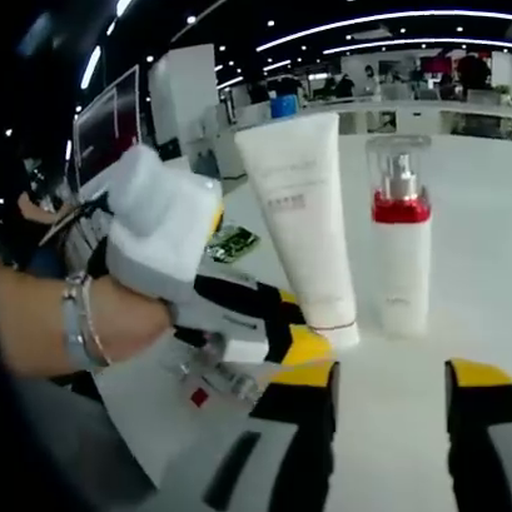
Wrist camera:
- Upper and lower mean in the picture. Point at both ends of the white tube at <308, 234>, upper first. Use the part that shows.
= <280, 119> and <347, 347>
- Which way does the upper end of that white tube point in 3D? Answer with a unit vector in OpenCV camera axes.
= (-0.36, -0.81, -0.47)
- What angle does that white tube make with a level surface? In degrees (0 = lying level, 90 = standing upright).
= 87°
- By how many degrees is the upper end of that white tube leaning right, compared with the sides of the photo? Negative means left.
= -16
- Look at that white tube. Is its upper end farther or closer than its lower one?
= closer
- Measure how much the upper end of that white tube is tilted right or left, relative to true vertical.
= left by 2°
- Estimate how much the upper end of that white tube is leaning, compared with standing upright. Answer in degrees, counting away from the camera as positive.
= 2
